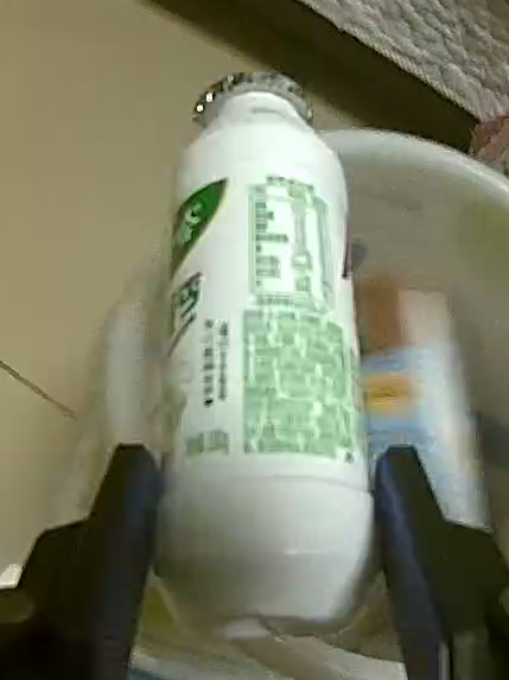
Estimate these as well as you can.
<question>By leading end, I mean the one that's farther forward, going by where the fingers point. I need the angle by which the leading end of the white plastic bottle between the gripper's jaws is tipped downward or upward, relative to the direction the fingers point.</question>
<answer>43 degrees upward</answer>
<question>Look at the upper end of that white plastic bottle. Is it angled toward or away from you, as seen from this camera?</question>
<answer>away from me</answer>
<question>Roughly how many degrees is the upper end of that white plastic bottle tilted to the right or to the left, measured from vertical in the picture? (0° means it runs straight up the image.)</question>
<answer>1 degree to the right</answer>
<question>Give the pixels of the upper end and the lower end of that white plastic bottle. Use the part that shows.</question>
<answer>(268,74) and (259,629)</answer>
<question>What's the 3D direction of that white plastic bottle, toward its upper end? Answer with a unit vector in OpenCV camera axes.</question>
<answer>[0.02, -0.89, 0.46]</answer>
